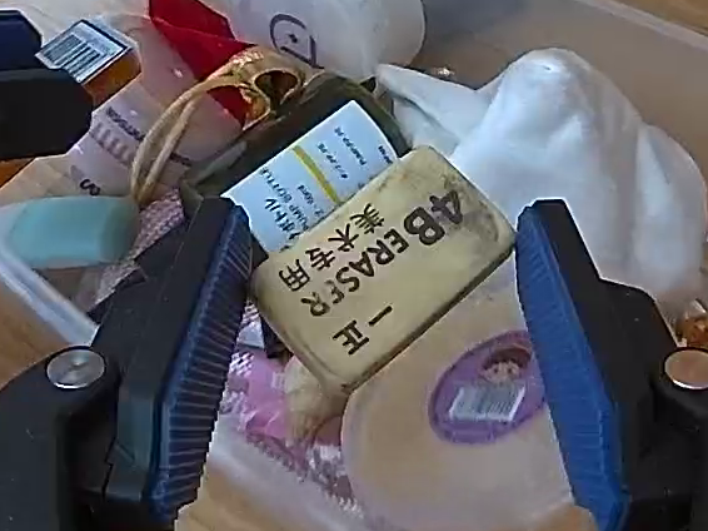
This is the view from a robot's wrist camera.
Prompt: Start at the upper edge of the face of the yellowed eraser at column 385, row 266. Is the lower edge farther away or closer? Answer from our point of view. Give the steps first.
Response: Normal (right, down, forward): (0.09, -0.27, -0.96)
Result: closer

